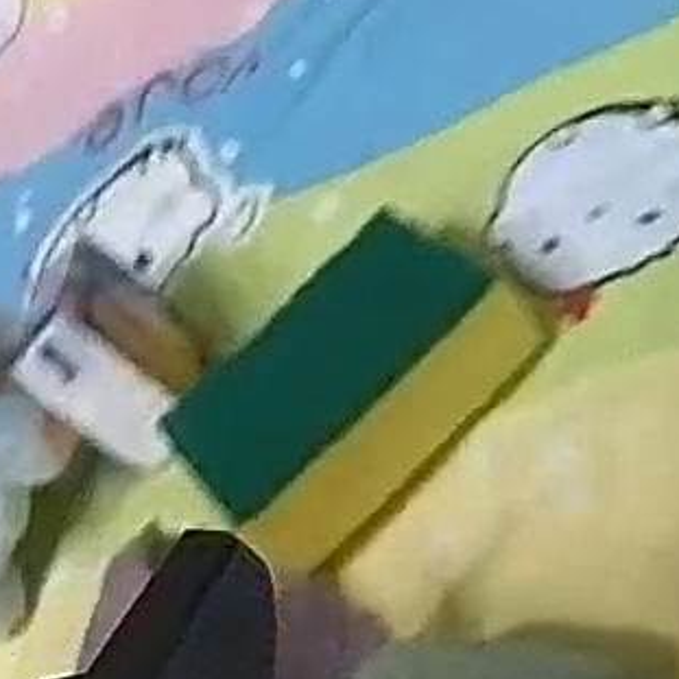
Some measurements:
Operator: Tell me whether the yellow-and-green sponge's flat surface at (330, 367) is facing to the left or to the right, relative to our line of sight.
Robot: To the left.
